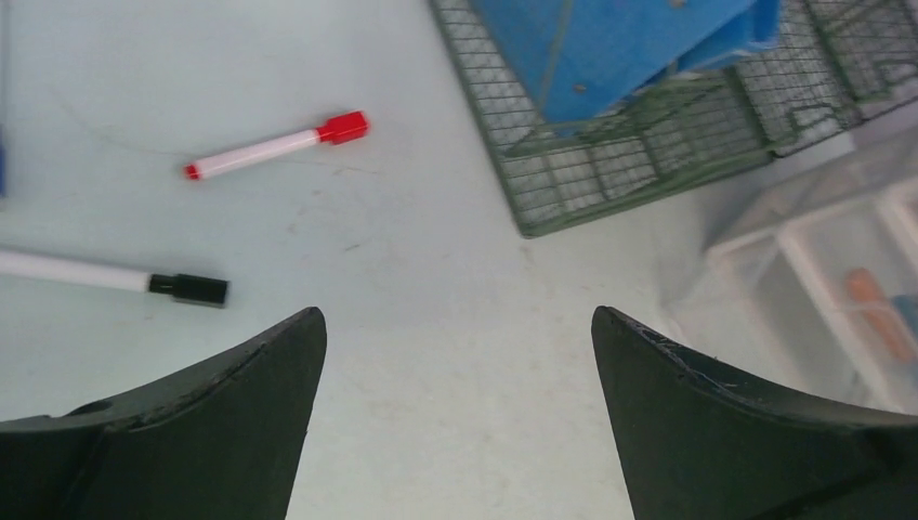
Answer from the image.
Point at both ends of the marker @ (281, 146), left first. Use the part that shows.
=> (185, 174) and (368, 121)
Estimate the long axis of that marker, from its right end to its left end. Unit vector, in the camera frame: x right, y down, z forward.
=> [-0.79, 0.39, -0.47]
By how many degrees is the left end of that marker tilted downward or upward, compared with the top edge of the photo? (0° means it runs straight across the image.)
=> 16 degrees down
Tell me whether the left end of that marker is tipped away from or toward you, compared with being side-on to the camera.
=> Toward
